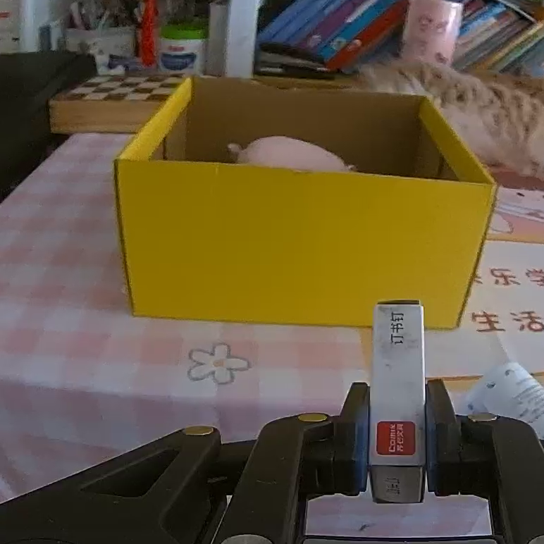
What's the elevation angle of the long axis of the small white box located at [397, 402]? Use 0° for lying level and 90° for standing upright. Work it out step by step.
Ends: upper [399, 301]; lower [396, 502]
Axis, lower to upper (right, down, forward): [0.20, -0.63, 0.75]
Up: [0.04, -0.82, -0.57]
Result: 6°
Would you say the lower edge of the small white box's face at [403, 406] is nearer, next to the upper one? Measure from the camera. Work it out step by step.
Normal (right, down, forward): [-0.13, -0.78, -0.61]
Result: Yes
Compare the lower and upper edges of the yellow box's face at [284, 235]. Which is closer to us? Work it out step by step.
Normal (right, down, forward): [-0.04, 0.57, -0.82]
Result: Upper
